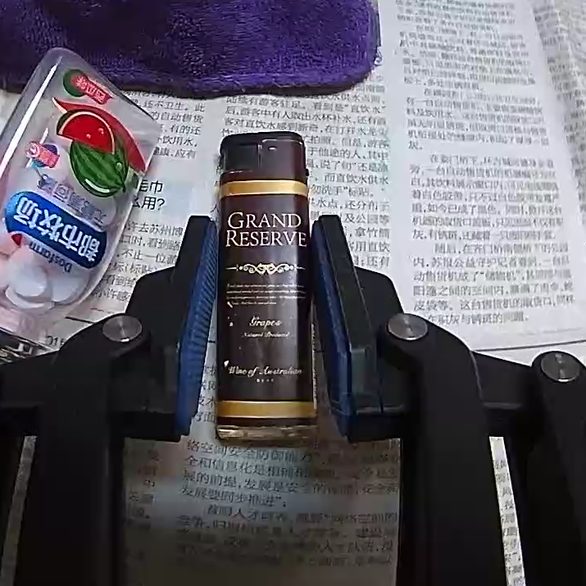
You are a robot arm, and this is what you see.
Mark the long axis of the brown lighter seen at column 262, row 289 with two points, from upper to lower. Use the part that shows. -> column 260, row 132 and column 265, row 444
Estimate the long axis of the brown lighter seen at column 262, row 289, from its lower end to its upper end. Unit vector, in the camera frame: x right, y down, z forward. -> x=-0.04, y=-0.97, z=0.22
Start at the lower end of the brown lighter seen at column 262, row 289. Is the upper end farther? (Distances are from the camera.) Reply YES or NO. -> YES
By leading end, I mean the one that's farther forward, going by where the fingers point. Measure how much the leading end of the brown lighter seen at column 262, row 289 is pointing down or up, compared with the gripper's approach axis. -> up by 41 degrees
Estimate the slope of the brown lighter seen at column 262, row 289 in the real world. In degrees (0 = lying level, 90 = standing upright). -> 1 degree
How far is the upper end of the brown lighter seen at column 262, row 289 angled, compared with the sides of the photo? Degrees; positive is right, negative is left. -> -1
